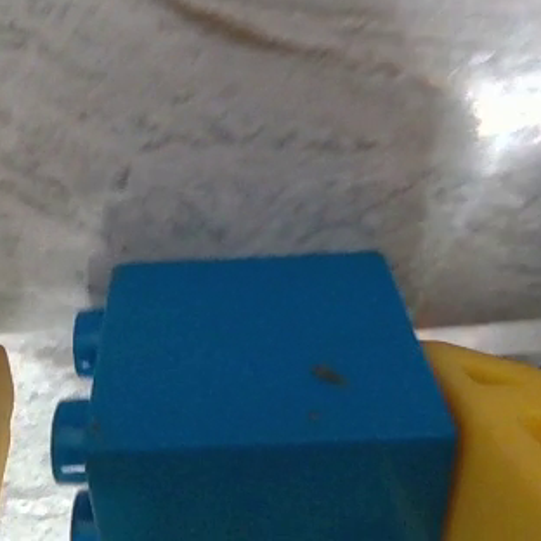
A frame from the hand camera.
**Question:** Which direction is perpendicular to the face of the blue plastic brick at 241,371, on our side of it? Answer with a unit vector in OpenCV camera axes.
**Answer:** (0.01, -0.82, -0.57)

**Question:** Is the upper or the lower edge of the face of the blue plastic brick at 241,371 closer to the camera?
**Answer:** lower

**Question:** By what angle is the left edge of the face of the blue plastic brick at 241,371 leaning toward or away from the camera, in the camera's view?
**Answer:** 0 deg

